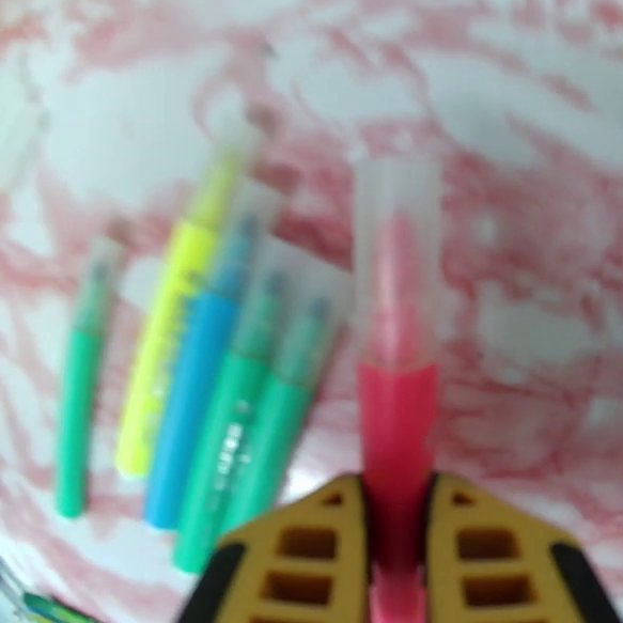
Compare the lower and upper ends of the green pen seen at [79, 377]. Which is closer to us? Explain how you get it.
Ends: upper [109, 238]; lower [71, 518]
Axis, lower to upper (right, down, forward): [0.32, -0.94, -0.12]
Result: Upper.
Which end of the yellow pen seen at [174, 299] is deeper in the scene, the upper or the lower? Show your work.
Ends: upper [249, 125]; lower [127, 477]
Axis, lower to upper (right, down, forward): [0.38, -0.92, -0.10]
Result: Lower.
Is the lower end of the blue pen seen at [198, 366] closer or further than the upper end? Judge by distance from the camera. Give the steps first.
Ends: lower [157, 528]; upper [259, 204]
Axis, upper to lower (right, down, forward): [-0.37, 0.92, 0.10]
Result: Further.
